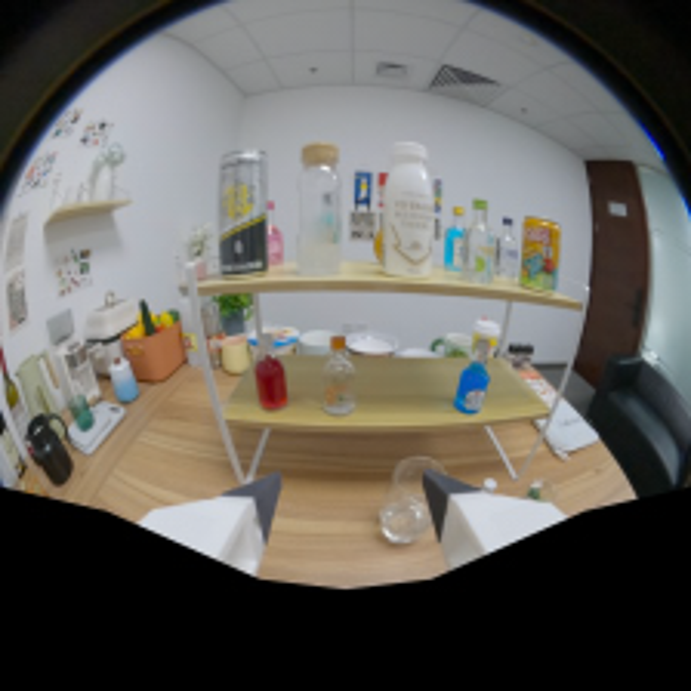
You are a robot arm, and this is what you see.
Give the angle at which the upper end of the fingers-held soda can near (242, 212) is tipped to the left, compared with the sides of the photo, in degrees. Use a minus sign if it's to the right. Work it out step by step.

Ends: upper (242, 151); lower (246, 274)
Result: 2

